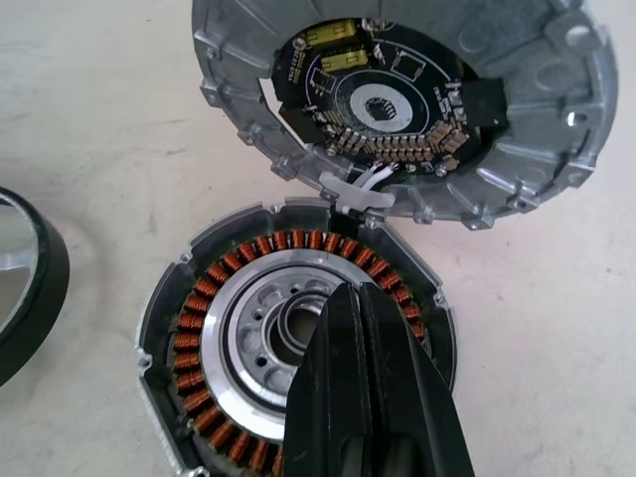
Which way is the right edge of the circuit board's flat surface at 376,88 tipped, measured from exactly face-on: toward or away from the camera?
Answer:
Toward
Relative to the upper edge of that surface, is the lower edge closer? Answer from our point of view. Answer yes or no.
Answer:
No
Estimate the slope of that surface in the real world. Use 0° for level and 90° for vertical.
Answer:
80°
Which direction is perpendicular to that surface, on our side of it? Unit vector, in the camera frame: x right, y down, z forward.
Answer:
[-0.34, 0.88, -0.34]
